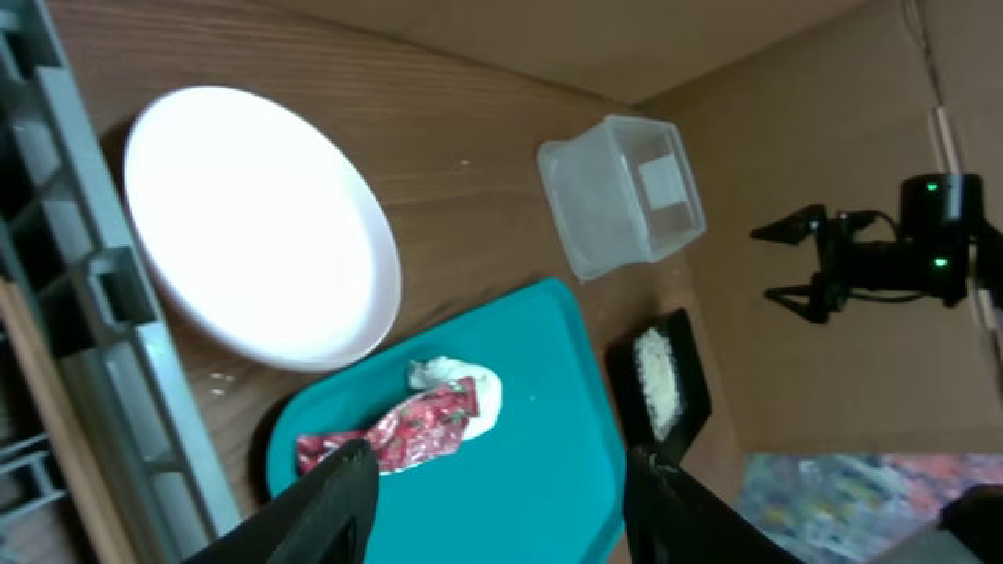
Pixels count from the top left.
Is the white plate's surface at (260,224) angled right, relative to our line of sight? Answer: Yes
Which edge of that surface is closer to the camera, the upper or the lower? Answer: The lower edge
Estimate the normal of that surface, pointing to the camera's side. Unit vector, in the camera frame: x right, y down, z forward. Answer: [0.78, -0.22, -0.59]
